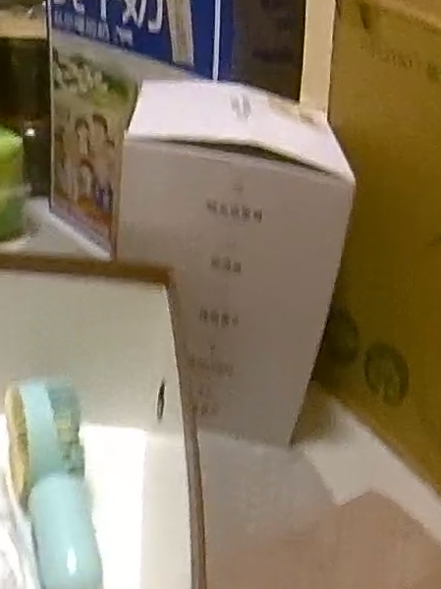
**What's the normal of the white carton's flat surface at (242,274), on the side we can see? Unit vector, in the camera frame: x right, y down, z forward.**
(-0.02, 0.47, -0.88)

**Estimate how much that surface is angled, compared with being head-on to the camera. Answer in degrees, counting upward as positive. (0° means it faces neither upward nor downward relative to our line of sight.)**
-26

